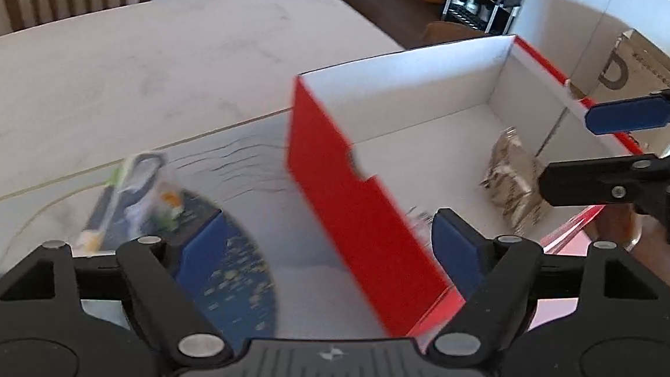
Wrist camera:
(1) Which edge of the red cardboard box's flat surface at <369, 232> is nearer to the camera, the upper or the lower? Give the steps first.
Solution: Normal (right, down, forward): x=-0.87, y=0.28, z=-0.41
Result: upper
